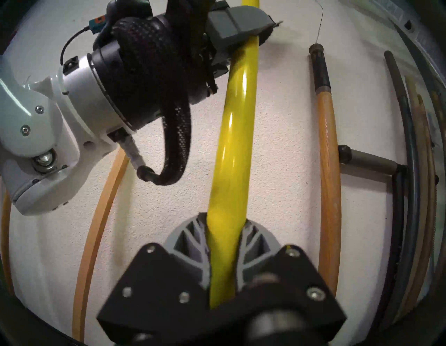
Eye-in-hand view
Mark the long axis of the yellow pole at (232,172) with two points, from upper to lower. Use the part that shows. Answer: (245,35) and (217,308)
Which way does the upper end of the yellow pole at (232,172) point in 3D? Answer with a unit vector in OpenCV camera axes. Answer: [0.11, -0.98, 0.15]
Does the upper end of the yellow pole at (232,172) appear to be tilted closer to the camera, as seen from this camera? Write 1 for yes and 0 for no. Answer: 0
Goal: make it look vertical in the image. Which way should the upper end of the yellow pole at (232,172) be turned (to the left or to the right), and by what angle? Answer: turn it left by 6 degrees
